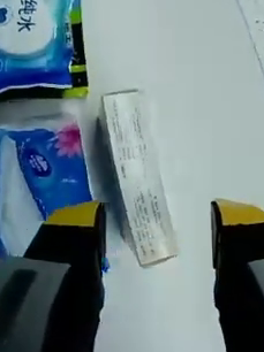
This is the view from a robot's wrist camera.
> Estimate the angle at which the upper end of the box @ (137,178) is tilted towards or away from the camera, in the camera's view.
5° towards
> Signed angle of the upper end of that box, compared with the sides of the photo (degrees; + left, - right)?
13
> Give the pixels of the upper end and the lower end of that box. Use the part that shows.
(119,92) and (160,263)
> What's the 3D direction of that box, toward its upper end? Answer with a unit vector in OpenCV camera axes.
x=-0.22, y=-0.97, z=-0.06
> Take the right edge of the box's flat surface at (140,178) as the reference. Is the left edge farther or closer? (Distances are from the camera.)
Closer
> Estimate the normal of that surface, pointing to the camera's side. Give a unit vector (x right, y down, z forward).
x=0.29, y=0.00, z=-0.96
